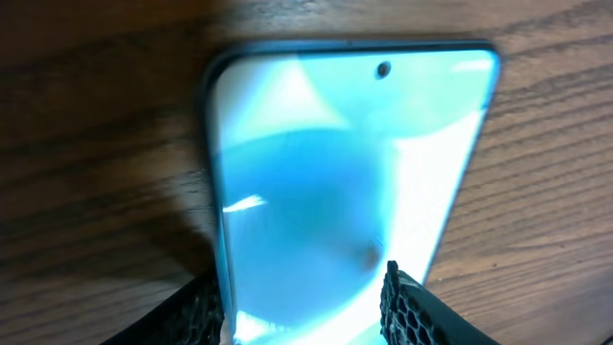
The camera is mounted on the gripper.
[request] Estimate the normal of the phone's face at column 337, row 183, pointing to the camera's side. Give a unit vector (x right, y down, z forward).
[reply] x=0.33, y=0.49, z=-0.81
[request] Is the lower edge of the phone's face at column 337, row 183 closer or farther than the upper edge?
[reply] farther
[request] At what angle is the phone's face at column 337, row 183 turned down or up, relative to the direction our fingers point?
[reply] down by 5°
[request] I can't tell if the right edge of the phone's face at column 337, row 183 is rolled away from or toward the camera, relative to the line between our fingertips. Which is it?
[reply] away from the camera
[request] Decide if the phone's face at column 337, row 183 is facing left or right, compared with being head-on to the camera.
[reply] right
